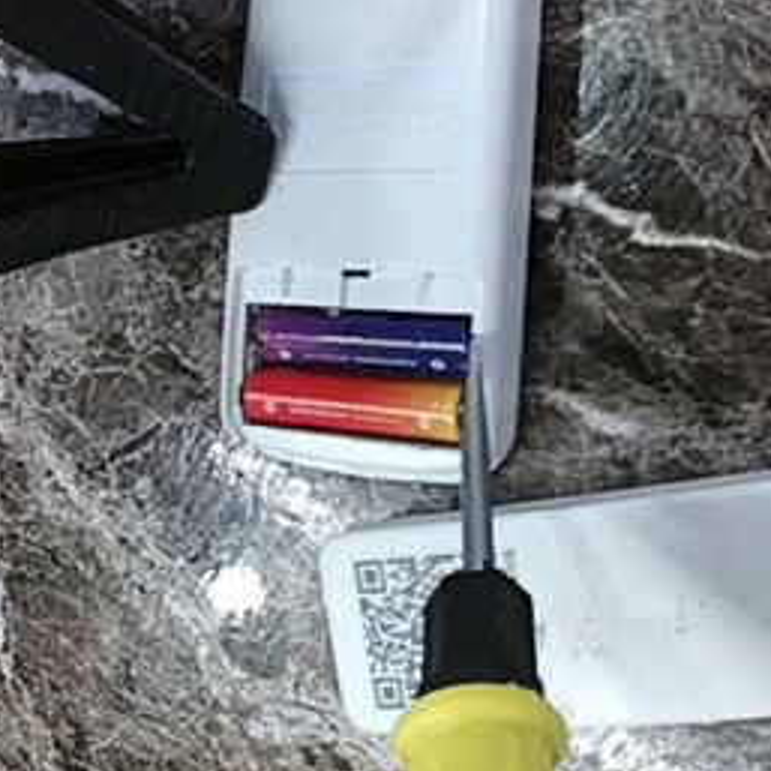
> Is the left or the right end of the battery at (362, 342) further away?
left
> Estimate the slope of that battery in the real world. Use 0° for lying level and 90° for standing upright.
0 degrees
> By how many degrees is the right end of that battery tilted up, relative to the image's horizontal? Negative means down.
-3
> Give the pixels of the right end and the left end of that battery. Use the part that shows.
(469, 347) and (255, 336)
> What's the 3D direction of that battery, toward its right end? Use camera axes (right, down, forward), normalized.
(0.89, 0.06, -0.45)
